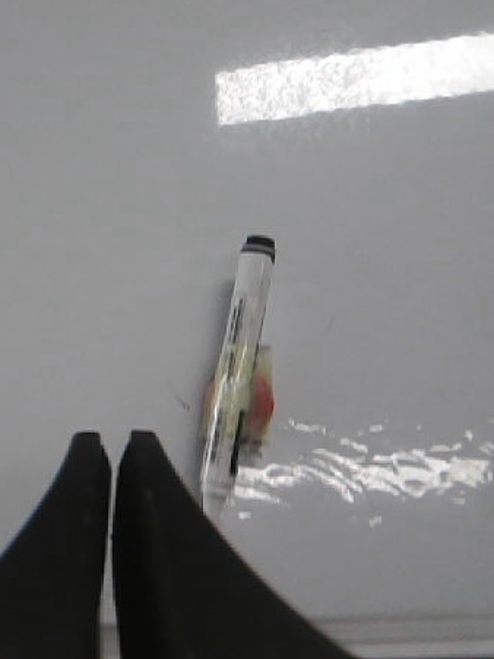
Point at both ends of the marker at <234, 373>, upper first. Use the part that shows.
<259, 235> and <209, 518>
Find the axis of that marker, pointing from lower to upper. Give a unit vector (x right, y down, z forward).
(0.16, -0.89, 0.43)
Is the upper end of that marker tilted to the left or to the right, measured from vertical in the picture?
right
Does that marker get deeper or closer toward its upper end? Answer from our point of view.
deeper
